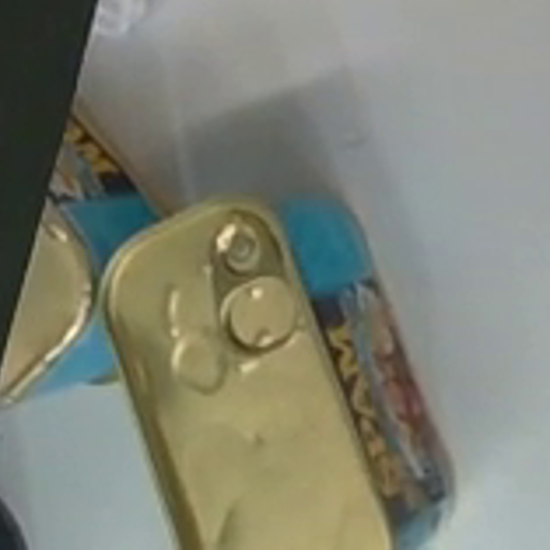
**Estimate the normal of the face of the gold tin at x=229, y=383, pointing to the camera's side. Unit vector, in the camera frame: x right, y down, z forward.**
(-0.45, 0.15, -0.88)

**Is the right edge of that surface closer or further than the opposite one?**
closer

